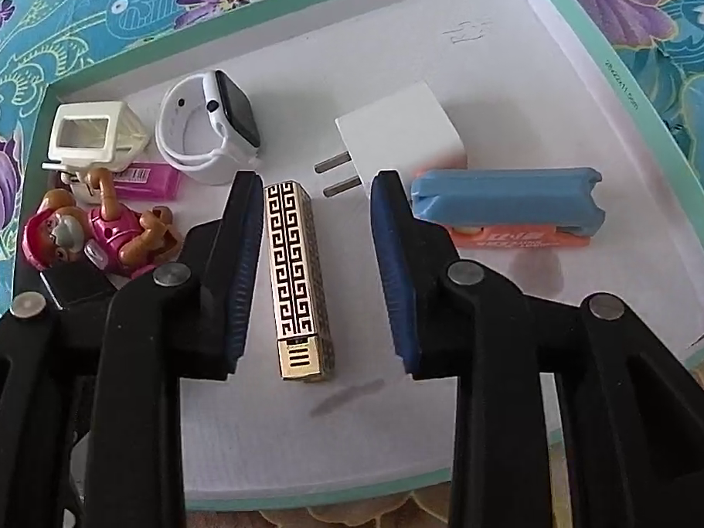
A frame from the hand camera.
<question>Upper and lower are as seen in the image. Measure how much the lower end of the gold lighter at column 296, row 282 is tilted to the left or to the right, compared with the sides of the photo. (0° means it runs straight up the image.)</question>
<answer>Right by 7°.</answer>
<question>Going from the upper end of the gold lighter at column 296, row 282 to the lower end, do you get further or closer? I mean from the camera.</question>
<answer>Closer.</answer>
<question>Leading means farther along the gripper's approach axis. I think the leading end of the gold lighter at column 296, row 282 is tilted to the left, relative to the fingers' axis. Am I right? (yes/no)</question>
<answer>Yes.</answer>
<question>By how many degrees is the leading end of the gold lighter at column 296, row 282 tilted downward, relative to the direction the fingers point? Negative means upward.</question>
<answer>-35</answer>
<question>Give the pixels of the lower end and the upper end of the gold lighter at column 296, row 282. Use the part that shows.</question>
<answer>column 309, row 381 and column 284, row 181</answer>
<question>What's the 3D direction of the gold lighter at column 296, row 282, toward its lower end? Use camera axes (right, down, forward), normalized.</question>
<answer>(0.17, 0.95, -0.26)</answer>
